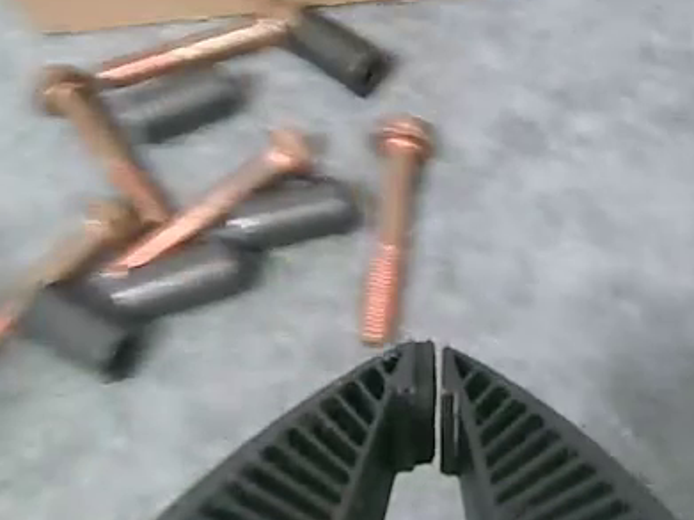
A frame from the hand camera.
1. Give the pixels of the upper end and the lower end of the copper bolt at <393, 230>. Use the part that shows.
<410, 116> and <375, 345>
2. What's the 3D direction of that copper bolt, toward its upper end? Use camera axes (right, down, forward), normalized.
[0.16, -0.93, 0.34]
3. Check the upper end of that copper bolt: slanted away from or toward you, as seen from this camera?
Away from me.
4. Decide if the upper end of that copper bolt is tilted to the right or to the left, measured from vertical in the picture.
To the right.
